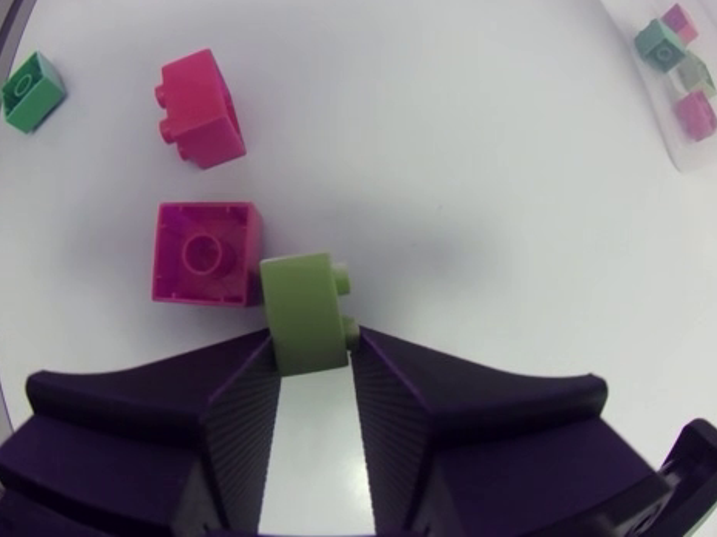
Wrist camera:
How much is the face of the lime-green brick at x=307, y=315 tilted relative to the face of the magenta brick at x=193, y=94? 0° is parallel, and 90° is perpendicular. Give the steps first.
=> Normal (right, down, forward): x=0.14, y=0.07, z=-0.99
Other normal: x=0.09, y=-0.07, z=-0.99
Result: 8 degrees
